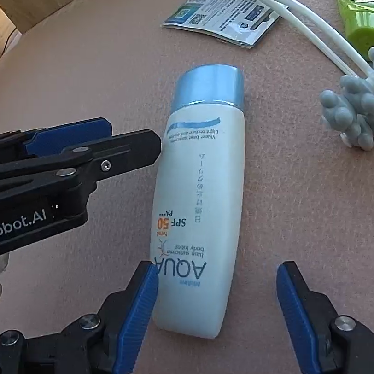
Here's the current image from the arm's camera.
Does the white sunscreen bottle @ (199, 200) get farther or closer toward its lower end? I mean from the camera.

closer

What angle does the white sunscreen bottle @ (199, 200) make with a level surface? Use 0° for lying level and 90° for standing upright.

5 deg

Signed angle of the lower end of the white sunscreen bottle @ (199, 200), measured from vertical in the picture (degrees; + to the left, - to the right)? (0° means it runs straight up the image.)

4

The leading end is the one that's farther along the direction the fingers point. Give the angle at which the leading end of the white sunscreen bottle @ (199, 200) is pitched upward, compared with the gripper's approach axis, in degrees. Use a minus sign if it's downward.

63

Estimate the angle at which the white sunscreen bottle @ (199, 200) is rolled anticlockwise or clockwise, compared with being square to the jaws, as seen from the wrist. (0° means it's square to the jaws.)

3 deg clockwise

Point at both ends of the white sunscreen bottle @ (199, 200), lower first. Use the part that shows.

(191, 337) and (210, 63)

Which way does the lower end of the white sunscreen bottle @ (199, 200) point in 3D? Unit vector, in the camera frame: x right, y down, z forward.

x=-0.08, y=0.97, z=-0.23

